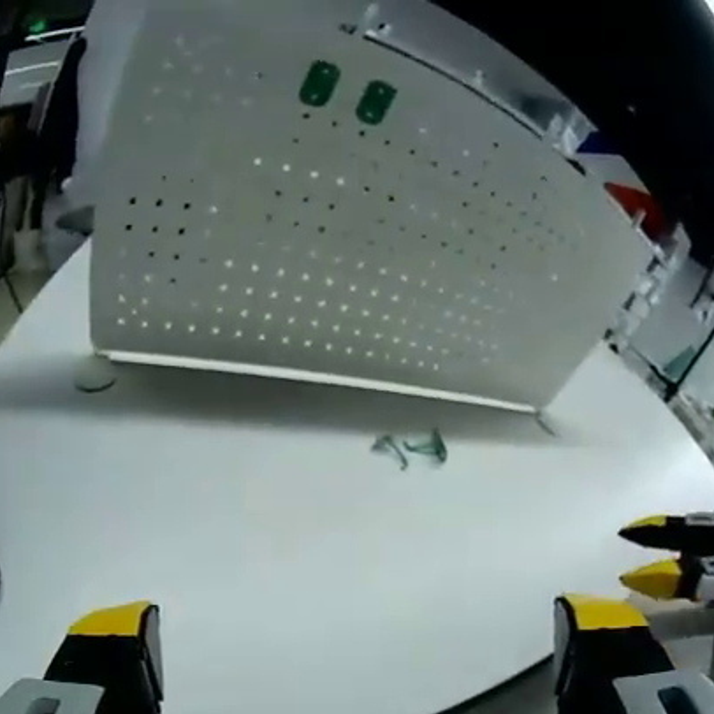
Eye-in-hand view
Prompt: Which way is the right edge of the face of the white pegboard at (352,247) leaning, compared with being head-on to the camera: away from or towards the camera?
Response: away from the camera

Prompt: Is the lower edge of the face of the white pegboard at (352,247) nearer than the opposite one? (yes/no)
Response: no

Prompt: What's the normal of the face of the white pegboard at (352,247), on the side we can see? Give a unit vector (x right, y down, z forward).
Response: x=0.26, y=0.58, z=-0.77

